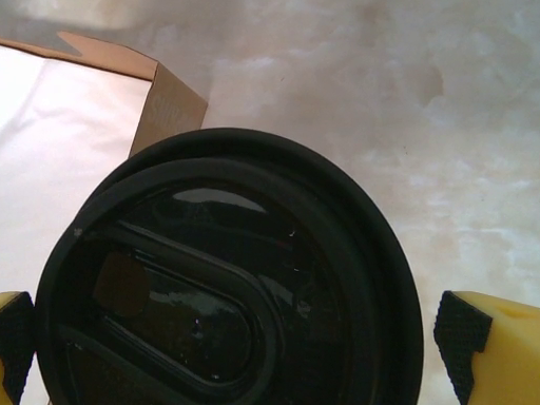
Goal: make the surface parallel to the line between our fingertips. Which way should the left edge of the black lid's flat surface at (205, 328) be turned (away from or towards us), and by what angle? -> turn it 19° towards us
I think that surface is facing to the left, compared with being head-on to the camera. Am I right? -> yep
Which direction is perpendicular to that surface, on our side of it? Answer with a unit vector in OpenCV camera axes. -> x=-0.24, y=0.02, z=-0.97
